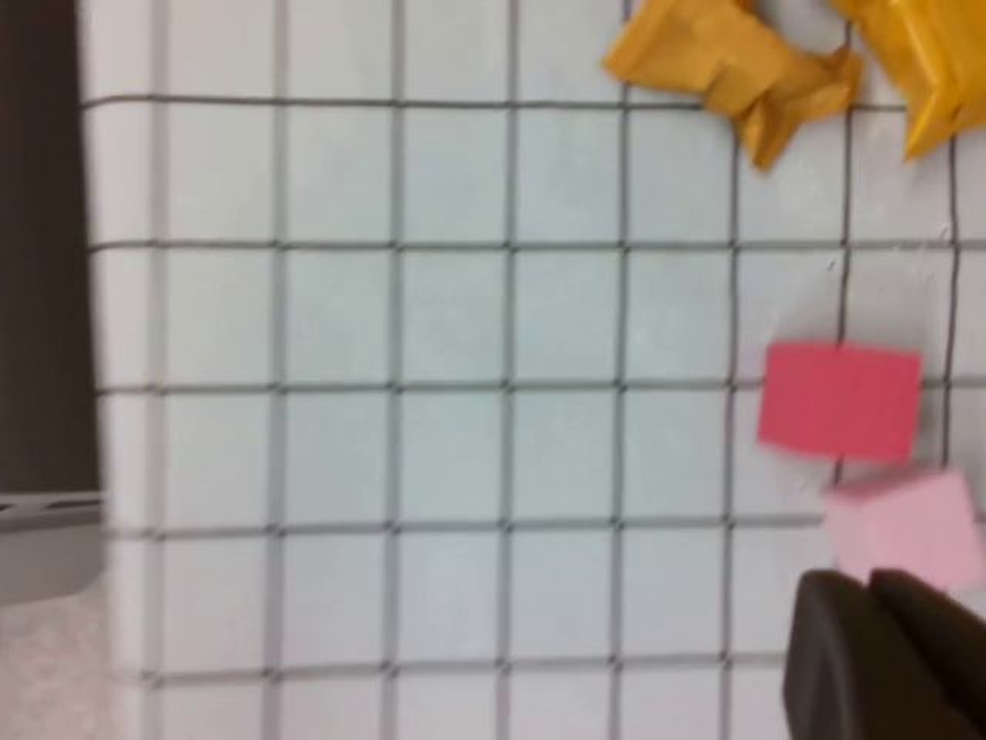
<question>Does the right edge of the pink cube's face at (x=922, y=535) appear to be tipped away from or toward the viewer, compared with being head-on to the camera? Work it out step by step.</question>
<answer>Normal (right, down, forward): [0.11, -0.02, -0.99]
Result: away</answer>
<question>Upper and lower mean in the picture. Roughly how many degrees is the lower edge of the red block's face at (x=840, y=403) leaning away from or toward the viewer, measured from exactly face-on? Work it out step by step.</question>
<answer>Normal (right, down, forward): [0.12, 0.02, -0.99]
Result: away by 3°</answer>
